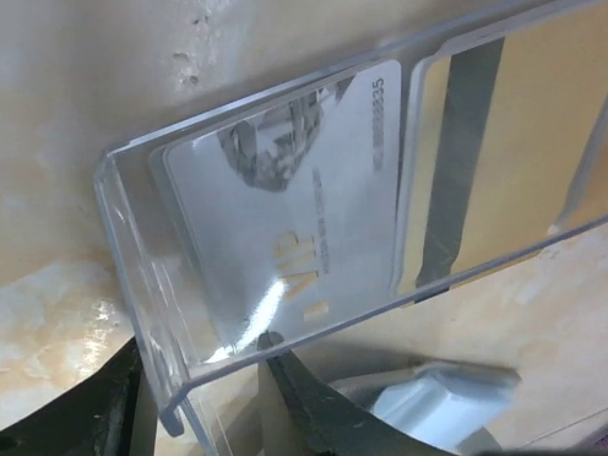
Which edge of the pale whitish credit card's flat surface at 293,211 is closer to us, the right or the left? left
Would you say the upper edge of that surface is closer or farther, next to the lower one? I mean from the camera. closer
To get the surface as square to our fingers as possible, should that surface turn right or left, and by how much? turn it left by 19°
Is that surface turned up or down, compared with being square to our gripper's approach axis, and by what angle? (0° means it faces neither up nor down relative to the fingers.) up by 5°
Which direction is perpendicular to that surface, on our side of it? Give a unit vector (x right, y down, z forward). x=0.44, y=0.61, z=-0.66
